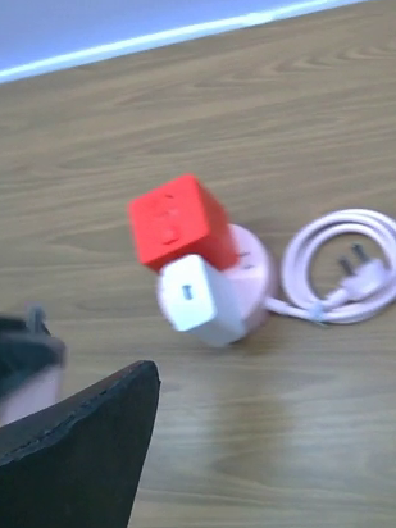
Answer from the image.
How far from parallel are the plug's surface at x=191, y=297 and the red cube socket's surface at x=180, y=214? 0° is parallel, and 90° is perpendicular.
1 degree
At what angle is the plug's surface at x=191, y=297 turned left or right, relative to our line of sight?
30 degrees left
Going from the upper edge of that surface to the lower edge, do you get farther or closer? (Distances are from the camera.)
Closer
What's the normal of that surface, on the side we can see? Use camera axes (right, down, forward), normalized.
(-0.46, -0.35, -0.82)
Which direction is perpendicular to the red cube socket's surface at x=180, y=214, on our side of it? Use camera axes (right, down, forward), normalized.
(-0.48, -0.34, -0.81)
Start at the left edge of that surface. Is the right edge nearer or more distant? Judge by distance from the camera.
Nearer
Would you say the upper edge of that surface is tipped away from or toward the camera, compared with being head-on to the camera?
Away from the camera
